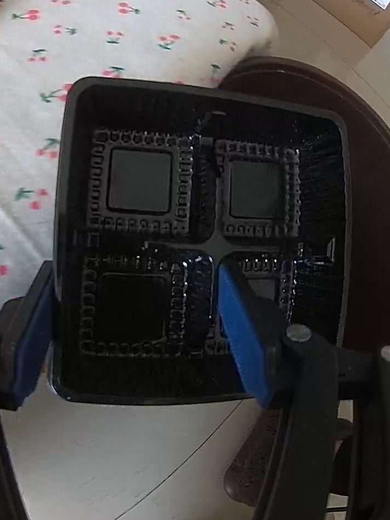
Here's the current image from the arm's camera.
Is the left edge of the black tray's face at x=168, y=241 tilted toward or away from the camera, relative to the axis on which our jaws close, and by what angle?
6° toward.
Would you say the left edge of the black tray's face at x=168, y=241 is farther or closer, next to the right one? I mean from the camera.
Closer.
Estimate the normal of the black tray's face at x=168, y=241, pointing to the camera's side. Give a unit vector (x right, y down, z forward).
[0.28, 0.04, -0.96]
